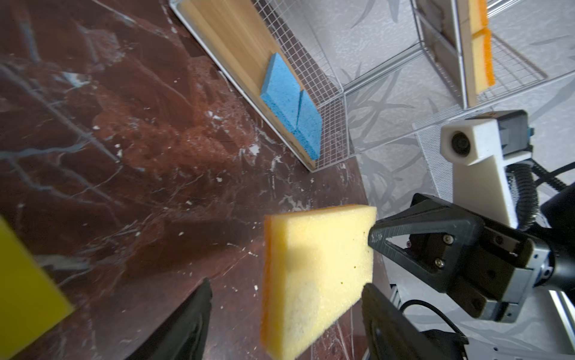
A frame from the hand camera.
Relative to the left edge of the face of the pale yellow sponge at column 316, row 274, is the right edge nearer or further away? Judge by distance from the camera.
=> Further away
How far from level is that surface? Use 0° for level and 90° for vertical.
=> 20°
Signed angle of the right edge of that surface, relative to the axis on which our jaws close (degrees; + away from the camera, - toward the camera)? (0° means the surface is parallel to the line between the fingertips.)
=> 44
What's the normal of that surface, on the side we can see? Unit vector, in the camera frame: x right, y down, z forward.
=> x=0.71, y=0.01, z=-0.70
